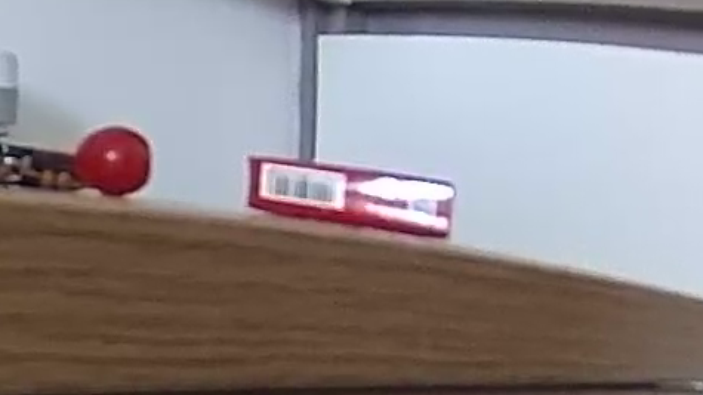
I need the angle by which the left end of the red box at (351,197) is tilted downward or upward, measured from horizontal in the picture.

Up by 8 degrees.

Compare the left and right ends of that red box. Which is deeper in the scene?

Left.

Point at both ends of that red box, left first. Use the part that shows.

(248,184) and (454,212)

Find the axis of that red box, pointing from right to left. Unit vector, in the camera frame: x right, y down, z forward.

[-0.98, -0.09, 0.16]

